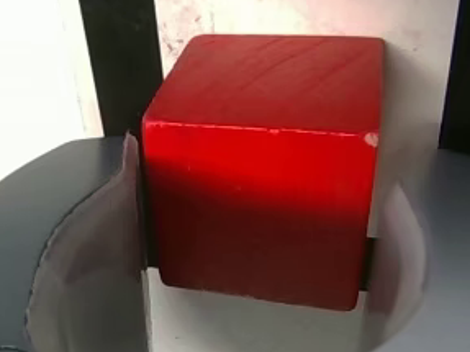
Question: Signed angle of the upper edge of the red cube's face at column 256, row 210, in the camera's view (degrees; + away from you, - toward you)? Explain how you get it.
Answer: Normal (right, down, forward): (-0.21, 0.47, -0.86)
Result: -31

